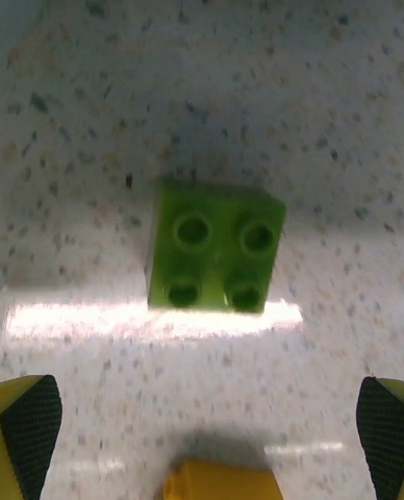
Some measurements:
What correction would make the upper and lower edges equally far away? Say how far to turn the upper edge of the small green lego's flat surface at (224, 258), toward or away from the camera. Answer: turn it away from the camera by 20 deg
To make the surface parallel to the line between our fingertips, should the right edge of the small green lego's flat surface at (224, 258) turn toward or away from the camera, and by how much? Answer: turn it toward the camera by 10 deg
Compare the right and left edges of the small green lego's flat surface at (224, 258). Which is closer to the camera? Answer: left
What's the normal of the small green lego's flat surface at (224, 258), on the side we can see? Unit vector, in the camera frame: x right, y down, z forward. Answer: x=0.16, y=0.32, z=-0.94
